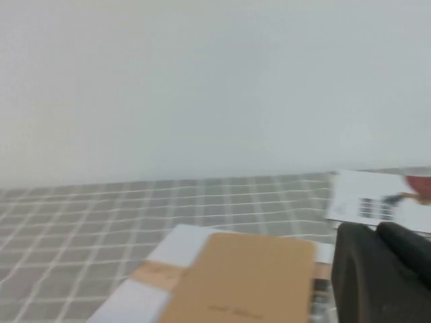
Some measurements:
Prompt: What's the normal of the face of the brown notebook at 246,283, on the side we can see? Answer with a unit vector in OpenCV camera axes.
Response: (-0.04, -0.95, -0.31)

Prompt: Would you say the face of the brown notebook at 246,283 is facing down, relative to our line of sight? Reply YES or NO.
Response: NO

